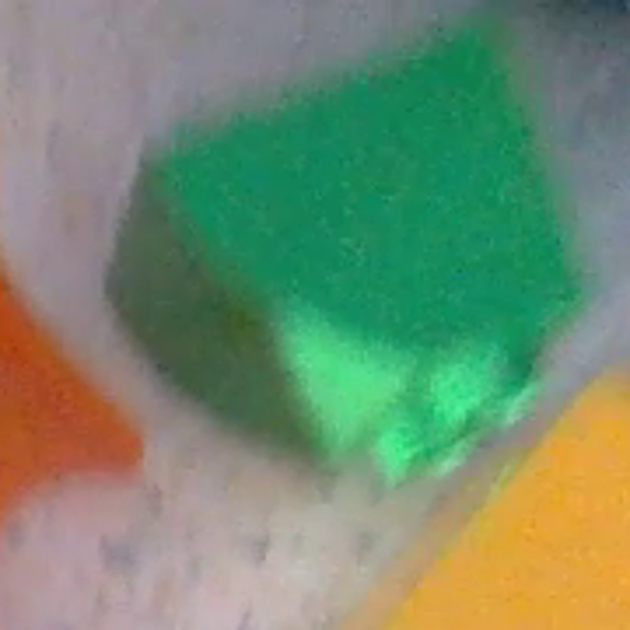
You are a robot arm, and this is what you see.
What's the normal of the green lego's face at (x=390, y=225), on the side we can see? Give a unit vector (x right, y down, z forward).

x=0.22, y=-0.36, z=-0.91

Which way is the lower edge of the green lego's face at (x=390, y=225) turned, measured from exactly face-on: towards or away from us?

towards us

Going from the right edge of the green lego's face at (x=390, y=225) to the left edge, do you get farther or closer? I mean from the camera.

closer

